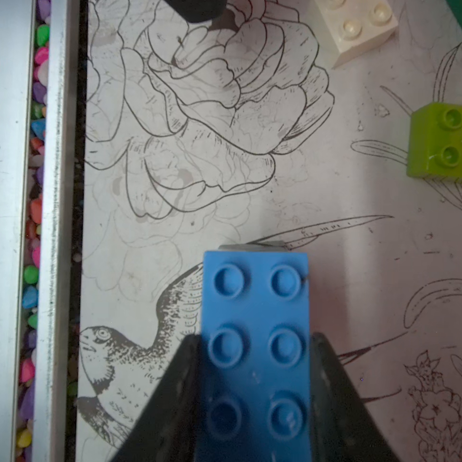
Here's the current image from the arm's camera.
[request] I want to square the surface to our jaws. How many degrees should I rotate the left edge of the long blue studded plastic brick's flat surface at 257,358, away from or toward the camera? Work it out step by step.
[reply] Normal (right, down, forward): x=-0.03, y=-0.07, z=-1.00
Line between the fingertips: x=1.00, y=0.01, z=-0.07
Result: Turn it away from the camera by 2°
